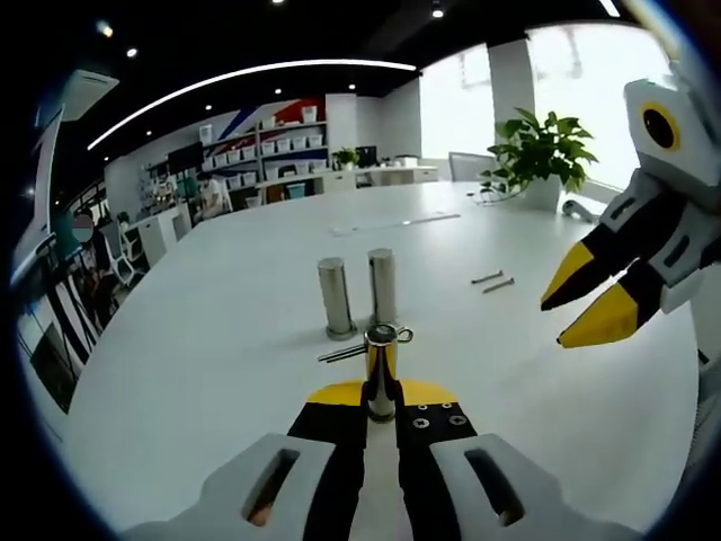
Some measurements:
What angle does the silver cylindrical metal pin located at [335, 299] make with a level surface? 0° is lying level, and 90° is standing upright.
88 deg
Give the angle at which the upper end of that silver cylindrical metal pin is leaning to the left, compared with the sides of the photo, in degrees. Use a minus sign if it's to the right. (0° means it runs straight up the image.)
8
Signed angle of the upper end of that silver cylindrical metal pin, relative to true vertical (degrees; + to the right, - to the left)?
1
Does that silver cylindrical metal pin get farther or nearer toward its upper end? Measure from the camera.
nearer
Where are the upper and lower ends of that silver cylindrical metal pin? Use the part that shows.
[330, 258] and [341, 340]
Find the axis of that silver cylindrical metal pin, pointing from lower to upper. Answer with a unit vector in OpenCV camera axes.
(-0.06, -0.91, -0.42)
